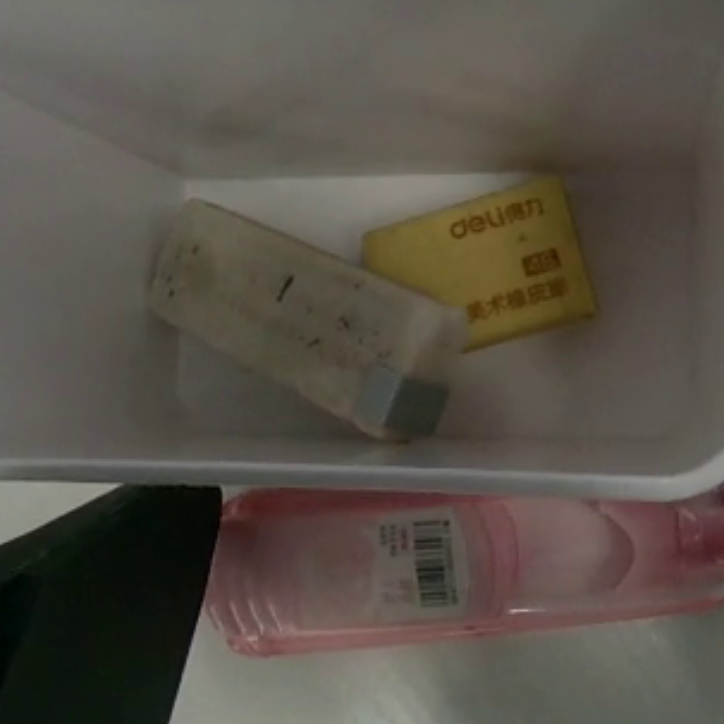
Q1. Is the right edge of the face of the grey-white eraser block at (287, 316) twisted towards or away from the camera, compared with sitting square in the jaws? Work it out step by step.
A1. Normal (right, down, forward): (-0.56, -0.16, -0.81)
Line between the fingertips: (0.99, -0.01, -0.16)
Result: towards the camera

